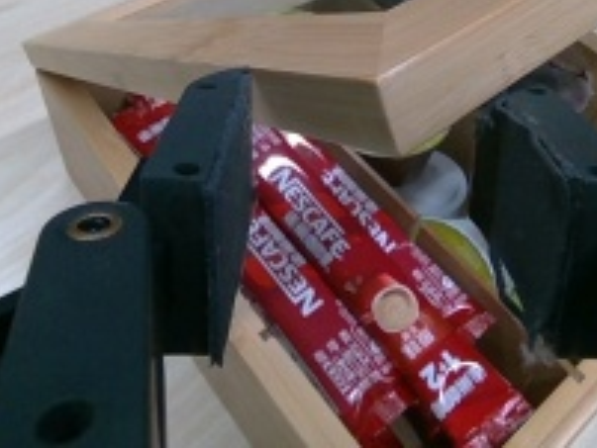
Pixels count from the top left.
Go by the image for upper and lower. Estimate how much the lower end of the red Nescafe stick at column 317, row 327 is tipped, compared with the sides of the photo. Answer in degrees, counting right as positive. 38
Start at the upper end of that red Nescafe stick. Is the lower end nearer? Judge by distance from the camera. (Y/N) Y
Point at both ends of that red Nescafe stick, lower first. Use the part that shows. column 404, row 439 and column 238, row 226
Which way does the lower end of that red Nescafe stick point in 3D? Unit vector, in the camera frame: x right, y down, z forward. (0.62, 0.74, -0.28)
